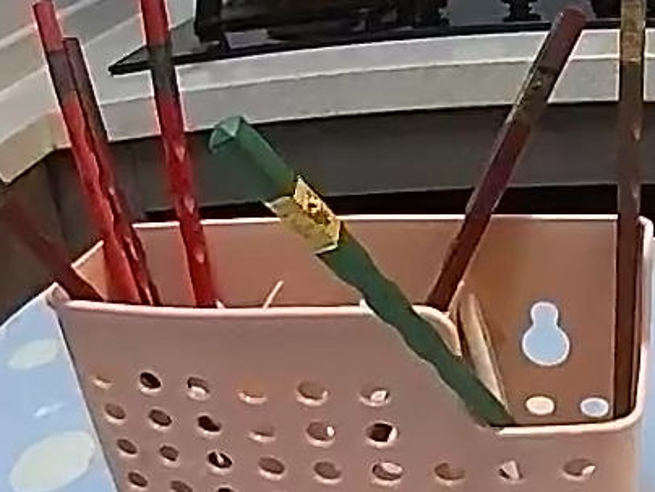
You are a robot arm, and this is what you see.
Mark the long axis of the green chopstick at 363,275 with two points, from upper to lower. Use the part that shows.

220,122 and 508,429

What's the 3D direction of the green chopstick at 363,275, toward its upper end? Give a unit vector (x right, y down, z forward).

[-0.53, -0.56, -0.64]

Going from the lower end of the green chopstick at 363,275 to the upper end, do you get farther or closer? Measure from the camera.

closer

